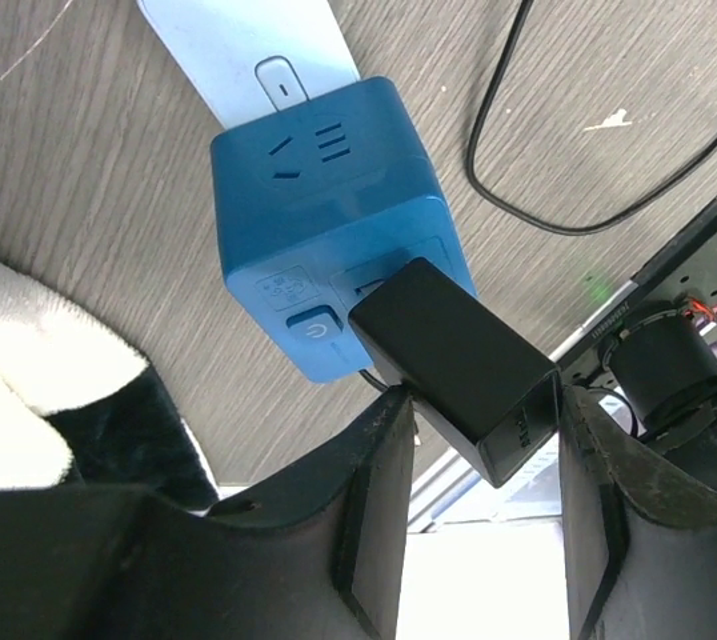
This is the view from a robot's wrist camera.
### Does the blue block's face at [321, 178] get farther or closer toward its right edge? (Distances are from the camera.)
Closer.

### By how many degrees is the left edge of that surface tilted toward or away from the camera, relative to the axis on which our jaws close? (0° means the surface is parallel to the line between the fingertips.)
9 degrees away from the camera.

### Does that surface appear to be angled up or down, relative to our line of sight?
Up.

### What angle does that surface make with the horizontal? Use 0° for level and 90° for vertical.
88 degrees.

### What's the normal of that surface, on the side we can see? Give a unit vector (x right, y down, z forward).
(-0.33, -0.53, -0.78)

